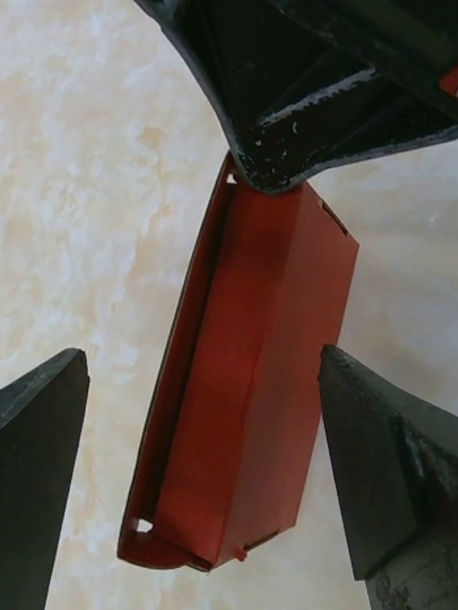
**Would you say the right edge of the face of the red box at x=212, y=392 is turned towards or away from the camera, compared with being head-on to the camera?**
towards

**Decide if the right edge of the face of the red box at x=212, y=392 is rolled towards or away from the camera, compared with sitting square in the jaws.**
towards

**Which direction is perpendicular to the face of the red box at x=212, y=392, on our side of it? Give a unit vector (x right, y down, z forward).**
x=-0.21, y=-0.13, z=-0.97

